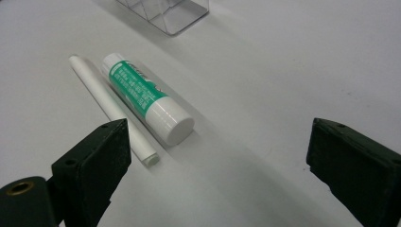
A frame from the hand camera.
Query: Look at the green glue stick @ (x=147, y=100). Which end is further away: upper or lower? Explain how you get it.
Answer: Ends: upper (x=105, y=58); lower (x=184, y=138)
Axis, lower to upper (right, down, forward): x=-0.68, y=-0.60, z=0.41
Result: upper
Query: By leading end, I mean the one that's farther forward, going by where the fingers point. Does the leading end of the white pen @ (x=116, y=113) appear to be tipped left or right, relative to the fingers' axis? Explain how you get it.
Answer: Ends: upper (x=71, y=56); lower (x=156, y=163)
Axis, lower to upper (right, down, forward): x=-0.66, y=-0.60, z=0.45
Fingers: x=-0.01, y=-0.30, z=0.96
Result: left
